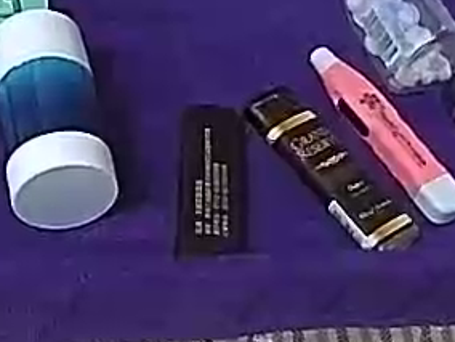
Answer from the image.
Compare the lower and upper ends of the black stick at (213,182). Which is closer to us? Lower.
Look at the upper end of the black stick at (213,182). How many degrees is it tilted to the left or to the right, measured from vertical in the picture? Right by 2°.
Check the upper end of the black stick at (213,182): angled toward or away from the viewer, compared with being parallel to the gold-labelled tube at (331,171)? Away.
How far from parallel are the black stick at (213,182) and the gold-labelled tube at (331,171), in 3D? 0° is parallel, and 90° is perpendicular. 38°.
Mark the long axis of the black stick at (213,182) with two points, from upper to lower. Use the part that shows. (214,106) and (210,259)
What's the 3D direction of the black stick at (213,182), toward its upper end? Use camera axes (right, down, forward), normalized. (0.01, -0.76, 0.65)
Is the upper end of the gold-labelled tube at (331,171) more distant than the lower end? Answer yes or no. Yes.
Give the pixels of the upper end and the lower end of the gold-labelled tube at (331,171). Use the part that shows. (259,92) and (401,251)
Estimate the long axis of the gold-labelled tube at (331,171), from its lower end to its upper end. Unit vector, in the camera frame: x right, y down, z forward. (-0.59, -0.69, 0.42)
